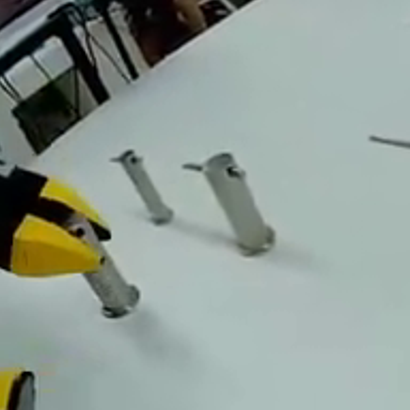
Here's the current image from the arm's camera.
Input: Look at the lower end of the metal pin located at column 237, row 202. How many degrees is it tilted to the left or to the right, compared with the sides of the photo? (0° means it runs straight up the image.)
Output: 26 degrees right
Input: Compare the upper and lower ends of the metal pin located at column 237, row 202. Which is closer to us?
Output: Upper
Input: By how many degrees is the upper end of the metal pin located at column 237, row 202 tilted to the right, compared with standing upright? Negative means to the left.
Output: 0
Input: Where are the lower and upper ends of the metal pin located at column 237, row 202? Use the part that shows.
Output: column 262, row 252 and column 212, row 151
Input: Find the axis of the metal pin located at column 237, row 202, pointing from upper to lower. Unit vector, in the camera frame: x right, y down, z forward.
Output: (0.41, 0.76, 0.50)
